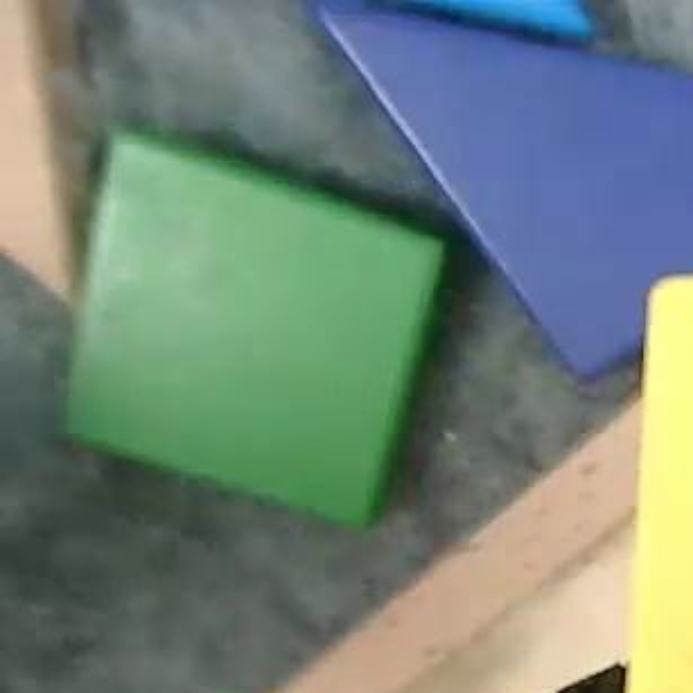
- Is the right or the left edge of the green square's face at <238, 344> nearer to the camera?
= the right edge
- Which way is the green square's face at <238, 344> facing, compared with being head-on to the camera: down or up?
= down
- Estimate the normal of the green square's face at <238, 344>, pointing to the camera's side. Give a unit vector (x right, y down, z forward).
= x=-0.32, y=0.16, z=-0.93
